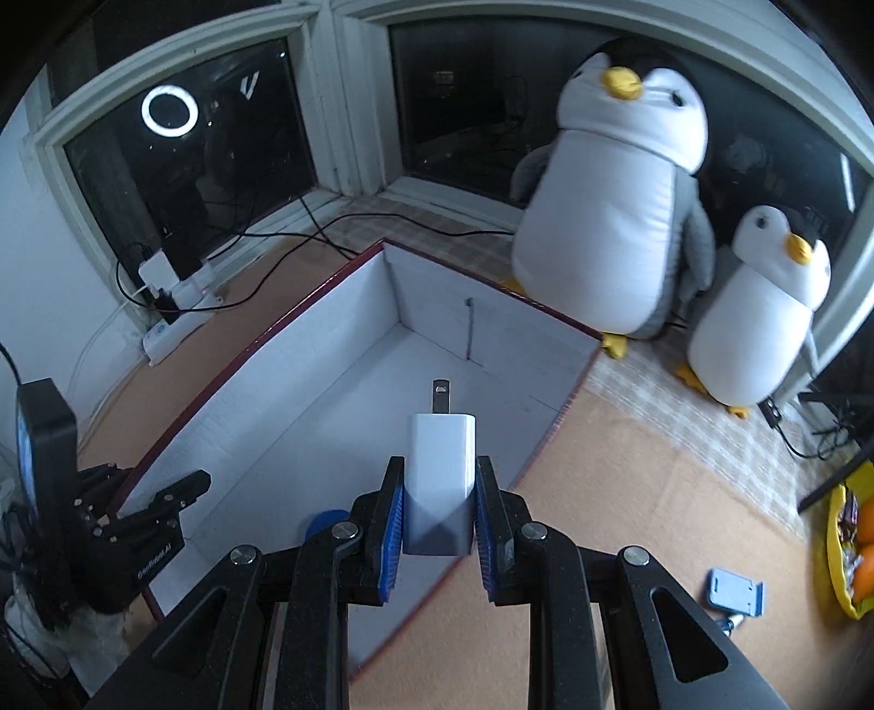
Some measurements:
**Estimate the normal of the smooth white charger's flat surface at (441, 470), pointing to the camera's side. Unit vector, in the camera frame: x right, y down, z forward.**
[0.01, -0.46, -0.89]

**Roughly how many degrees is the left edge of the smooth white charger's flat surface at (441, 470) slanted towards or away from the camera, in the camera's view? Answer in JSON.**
{"direction": "towards", "degrees": 1}

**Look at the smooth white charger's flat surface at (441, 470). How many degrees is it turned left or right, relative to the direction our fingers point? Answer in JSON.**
{"direction": "right", "degrees": 1}

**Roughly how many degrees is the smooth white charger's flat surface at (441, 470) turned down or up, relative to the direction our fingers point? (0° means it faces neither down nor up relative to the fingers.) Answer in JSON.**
{"direction": "up", "degrees": 38}

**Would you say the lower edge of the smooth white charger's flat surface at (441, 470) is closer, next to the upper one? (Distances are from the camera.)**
Yep.

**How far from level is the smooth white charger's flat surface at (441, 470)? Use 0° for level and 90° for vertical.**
11°.

